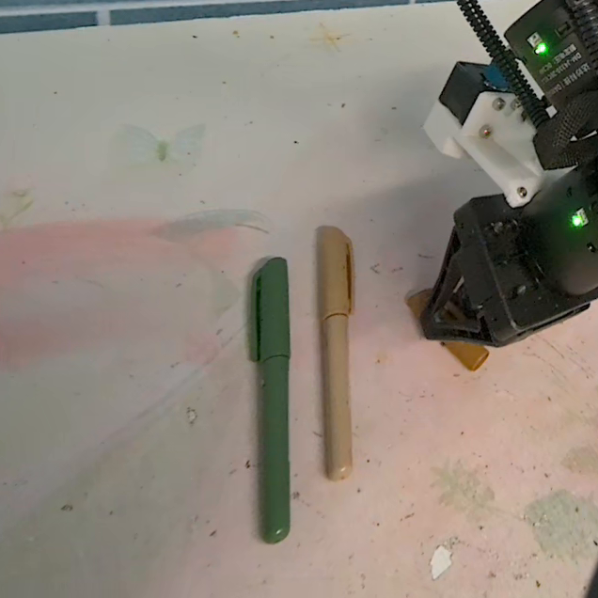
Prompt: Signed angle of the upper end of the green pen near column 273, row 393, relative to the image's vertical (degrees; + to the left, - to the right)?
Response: 1

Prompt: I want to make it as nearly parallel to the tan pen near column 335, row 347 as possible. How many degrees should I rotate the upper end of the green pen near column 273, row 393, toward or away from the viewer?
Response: turn it away from the viewer by 1°

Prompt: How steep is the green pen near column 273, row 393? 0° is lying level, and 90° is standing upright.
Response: 1°

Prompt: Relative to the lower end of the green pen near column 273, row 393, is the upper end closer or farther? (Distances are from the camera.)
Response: farther

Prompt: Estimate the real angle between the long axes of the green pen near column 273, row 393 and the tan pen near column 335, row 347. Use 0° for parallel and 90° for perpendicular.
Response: 3°

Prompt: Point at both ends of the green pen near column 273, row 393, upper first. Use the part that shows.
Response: column 270, row 258 and column 276, row 542

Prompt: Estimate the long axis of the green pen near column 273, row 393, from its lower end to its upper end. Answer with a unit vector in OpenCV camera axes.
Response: [-0.10, -0.85, 0.52]

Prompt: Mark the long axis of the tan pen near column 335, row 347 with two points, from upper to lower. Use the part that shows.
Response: column 334, row 225 and column 337, row 480

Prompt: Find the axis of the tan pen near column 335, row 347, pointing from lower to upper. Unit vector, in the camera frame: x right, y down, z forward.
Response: [-0.04, -0.85, 0.53]

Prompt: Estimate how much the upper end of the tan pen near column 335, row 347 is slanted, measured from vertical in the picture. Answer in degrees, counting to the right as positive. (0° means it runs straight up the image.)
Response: -1

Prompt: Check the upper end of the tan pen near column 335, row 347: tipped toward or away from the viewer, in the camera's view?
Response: away

